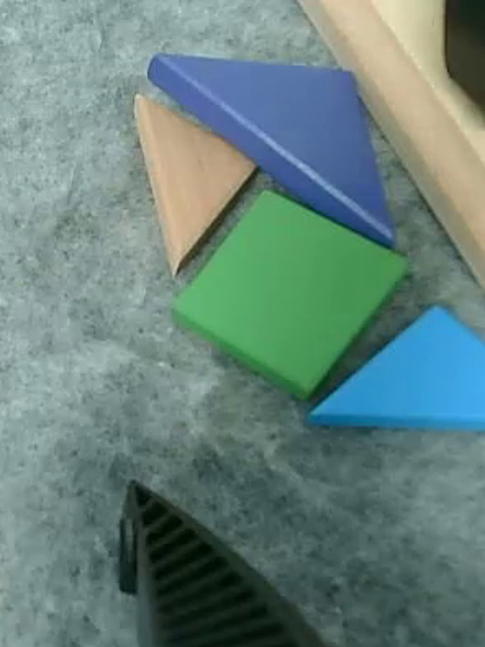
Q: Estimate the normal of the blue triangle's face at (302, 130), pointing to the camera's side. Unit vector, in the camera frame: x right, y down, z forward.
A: x=0.30, y=-0.43, z=-0.85
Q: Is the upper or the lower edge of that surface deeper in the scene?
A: the upper edge
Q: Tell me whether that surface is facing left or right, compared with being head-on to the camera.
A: right
